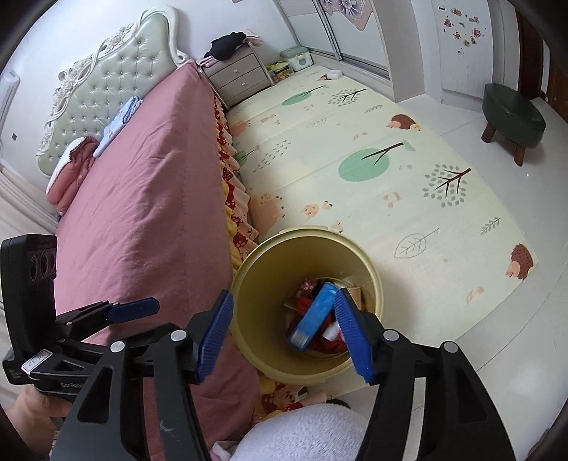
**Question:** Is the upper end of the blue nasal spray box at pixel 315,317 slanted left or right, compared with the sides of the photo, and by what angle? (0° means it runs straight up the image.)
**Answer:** 32° right

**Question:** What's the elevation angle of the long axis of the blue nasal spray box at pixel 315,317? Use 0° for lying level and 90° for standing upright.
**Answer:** 4°

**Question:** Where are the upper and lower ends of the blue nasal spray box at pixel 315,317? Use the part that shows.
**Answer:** 334,285 and 294,348

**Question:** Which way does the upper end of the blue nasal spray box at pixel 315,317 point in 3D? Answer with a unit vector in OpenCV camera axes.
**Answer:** x=0.51, y=-0.85, z=0.13

